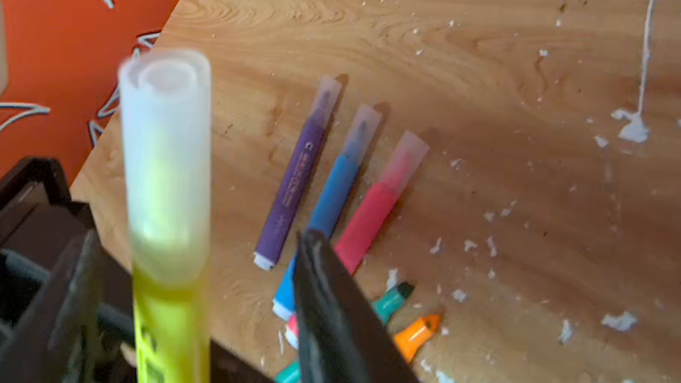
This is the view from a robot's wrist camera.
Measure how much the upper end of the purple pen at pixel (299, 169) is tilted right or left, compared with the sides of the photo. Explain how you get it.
Ends: upper (334, 79); lower (261, 268)
Result: right by 21°
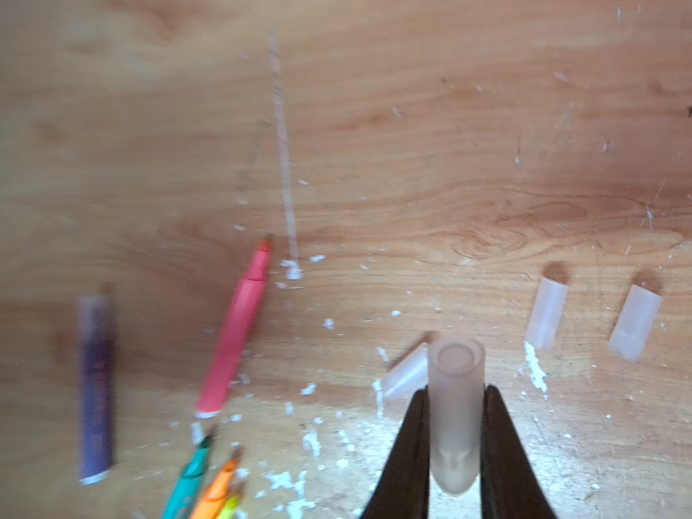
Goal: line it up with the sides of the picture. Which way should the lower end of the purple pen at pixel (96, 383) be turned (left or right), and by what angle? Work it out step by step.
Ends: lower (96, 482); upper (95, 295)
Result: turn it left by 1°
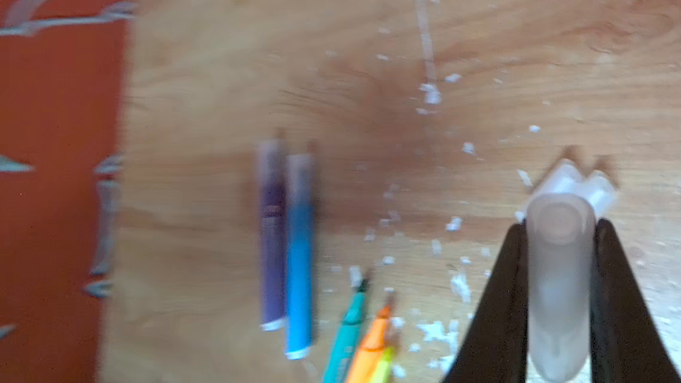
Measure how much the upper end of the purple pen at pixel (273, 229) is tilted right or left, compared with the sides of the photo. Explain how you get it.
Ends: upper (271, 139); lower (274, 330)
Result: left by 1°
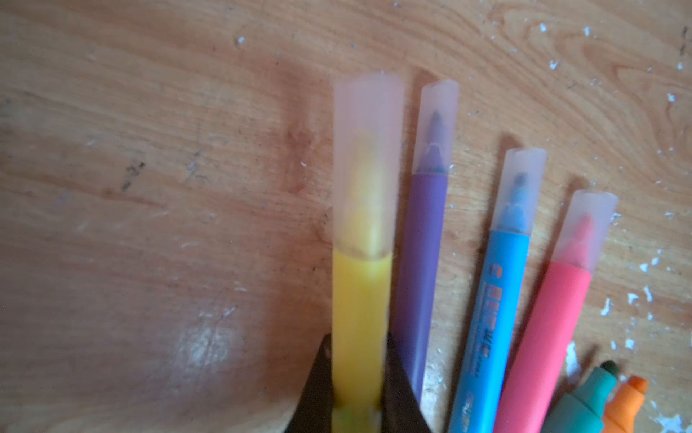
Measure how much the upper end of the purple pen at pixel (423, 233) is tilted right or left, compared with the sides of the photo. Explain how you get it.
Ends: upper (444, 80); lower (401, 395)
Result: right by 8°
